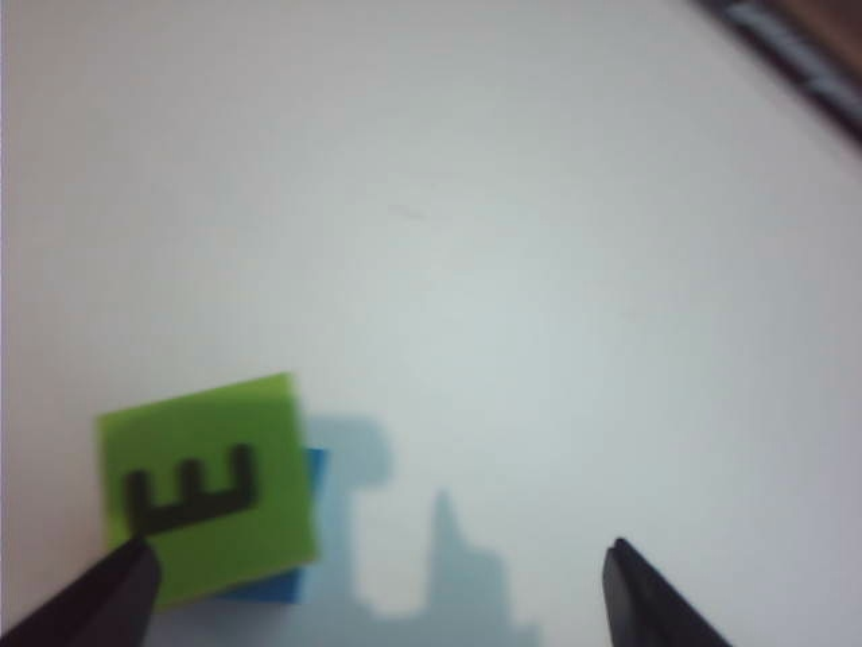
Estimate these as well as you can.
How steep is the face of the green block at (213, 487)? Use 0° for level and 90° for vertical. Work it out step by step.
Normal (right, down, forward): x=0.17, y=-0.37, z=-0.91
Up: x=0.17, y=-0.35, z=-0.92
Result: 1°
